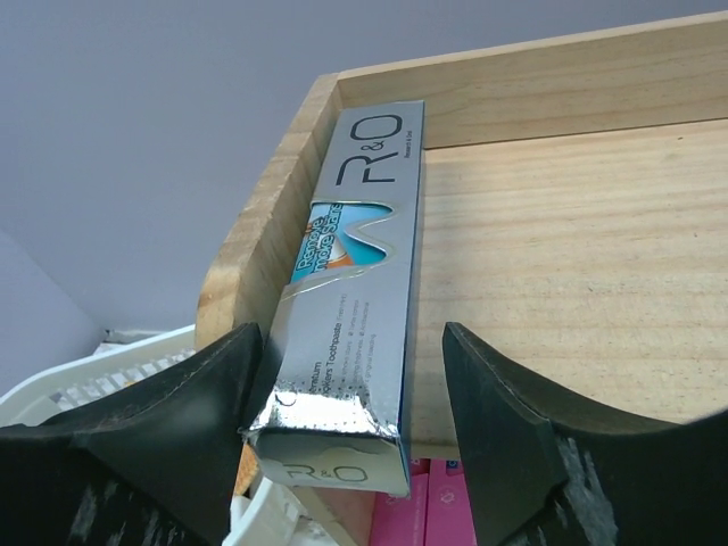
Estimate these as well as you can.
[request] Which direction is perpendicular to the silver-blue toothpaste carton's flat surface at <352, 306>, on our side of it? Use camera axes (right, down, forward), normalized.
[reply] x=-0.17, y=-0.71, z=-0.69
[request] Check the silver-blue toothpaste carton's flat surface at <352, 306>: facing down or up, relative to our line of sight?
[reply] Up.
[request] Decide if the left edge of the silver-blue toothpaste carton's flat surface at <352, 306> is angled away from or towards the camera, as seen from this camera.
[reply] Away.
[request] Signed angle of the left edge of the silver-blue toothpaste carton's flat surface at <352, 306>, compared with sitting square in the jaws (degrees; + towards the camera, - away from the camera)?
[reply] -9
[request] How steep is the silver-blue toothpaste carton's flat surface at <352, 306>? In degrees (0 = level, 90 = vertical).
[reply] 3°.
